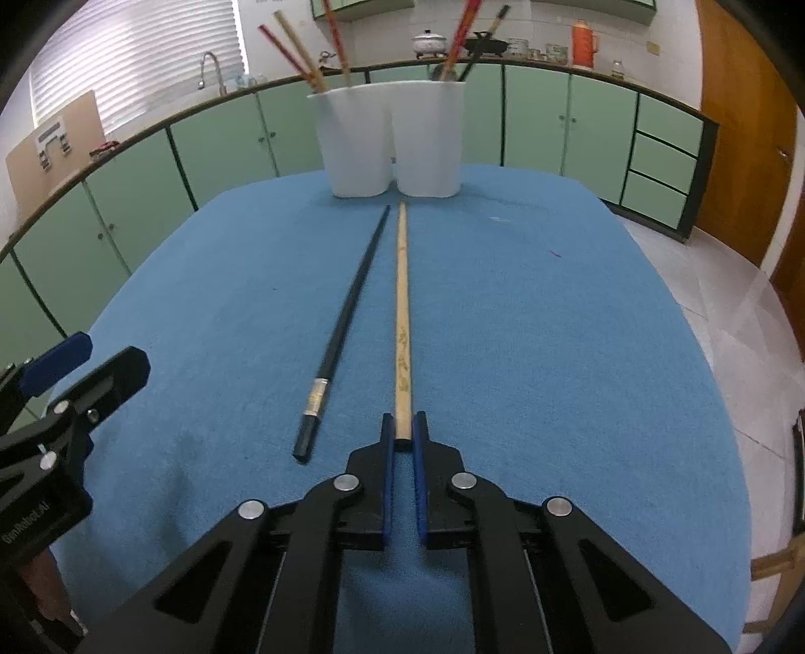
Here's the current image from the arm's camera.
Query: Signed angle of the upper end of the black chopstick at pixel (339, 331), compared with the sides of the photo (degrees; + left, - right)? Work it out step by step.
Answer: Ends: upper (389, 205); lower (298, 461)
Result: -20
